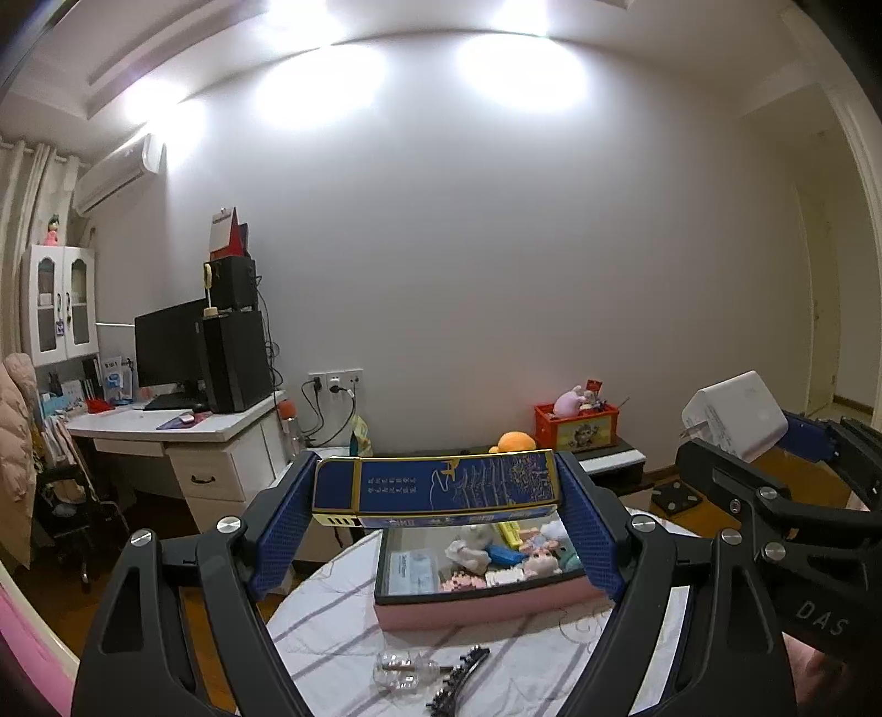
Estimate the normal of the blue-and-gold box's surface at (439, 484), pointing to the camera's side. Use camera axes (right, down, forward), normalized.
[-0.01, -0.60, -0.80]

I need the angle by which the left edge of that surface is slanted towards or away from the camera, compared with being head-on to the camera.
1 degree away from the camera

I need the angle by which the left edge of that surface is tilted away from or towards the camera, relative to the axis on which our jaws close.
3 degrees away from the camera

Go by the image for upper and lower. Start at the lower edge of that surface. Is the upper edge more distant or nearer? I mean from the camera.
more distant

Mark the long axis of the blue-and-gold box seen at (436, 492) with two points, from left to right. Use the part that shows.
(312, 491) and (558, 482)

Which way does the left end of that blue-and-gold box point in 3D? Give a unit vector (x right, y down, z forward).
[-1.00, 0.04, -0.01]

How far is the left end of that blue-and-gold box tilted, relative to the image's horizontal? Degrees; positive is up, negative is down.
-2

